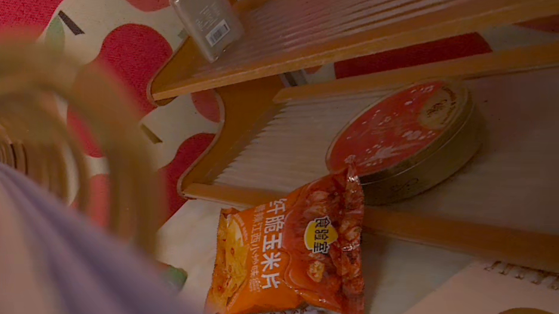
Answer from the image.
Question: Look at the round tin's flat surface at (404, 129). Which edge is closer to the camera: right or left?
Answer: the right edge

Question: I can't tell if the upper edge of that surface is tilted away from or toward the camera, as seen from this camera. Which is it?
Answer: away from the camera

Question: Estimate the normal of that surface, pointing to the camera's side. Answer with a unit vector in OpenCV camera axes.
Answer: [-0.52, -0.68, -0.52]

